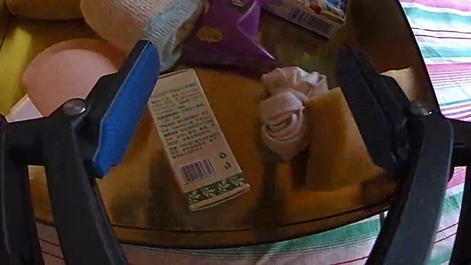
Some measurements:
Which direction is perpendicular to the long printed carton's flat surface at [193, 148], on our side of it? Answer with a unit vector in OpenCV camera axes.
x=0.13, y=-0.24, z=-0.96

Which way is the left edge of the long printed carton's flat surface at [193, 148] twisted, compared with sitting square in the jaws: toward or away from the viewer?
Toward

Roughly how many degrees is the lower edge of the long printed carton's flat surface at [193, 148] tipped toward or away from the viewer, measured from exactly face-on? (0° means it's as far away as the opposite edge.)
Toward by 11 degrees

